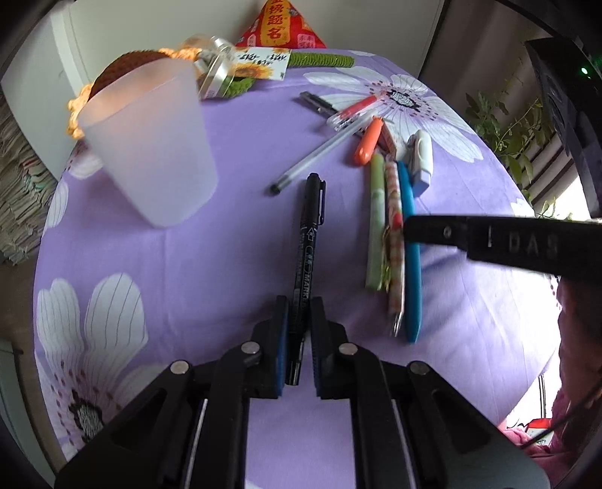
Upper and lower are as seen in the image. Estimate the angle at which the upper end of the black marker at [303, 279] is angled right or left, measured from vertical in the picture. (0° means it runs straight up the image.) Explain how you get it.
Ends: upper [317, 173]; lower [289, 385]
Result: 7° right.
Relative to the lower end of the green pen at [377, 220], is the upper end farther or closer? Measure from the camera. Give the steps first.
Ends: upper [377, 150]; lower [373, 290]
Axis, lower to upper (right, down, forward): x=0.20, y=-0.88, z=0.44
Result: Farther.
